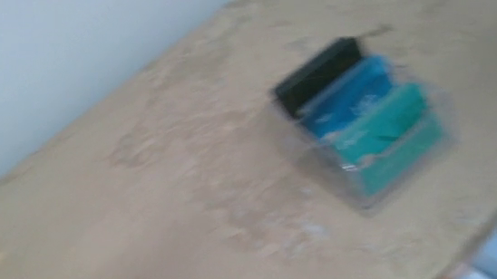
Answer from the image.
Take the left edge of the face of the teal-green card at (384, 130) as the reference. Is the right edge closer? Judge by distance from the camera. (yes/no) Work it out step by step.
Normal (right, down, forward): [0.29, -0.17, -0.94]
Result: No.
